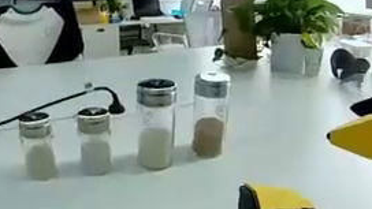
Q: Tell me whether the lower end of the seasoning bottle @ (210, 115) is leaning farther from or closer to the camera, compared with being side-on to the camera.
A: Farther
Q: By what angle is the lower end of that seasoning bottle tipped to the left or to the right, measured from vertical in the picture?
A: 5° left
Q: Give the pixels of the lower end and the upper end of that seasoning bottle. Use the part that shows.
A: (206, 158) and (213, 72)
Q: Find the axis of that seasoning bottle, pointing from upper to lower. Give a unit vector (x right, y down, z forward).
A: [-0.04, 0.94, 0.34]
